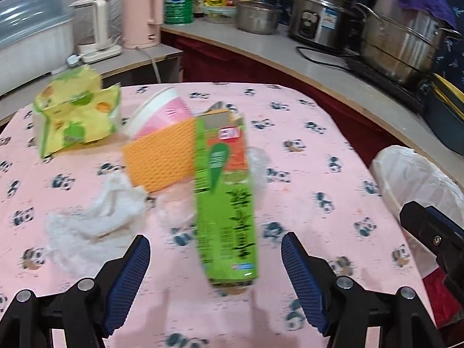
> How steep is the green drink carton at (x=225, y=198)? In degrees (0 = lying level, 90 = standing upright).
26 degrees
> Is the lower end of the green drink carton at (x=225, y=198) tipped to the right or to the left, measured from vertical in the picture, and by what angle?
3 degrees right
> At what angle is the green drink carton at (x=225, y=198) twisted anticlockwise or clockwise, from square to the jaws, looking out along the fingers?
2 degrees anticlockwise
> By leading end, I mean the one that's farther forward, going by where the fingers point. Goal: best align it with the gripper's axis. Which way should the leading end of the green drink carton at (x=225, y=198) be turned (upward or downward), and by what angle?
Turn it 57 degrees down
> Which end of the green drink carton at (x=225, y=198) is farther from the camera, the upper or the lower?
Upper
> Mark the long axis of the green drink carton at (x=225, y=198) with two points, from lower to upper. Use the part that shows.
(x=229, y=286) and (x=221, y=109)
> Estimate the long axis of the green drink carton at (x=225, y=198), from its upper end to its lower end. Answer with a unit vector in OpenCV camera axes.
x=0.05, y=0.95, z=-0.30
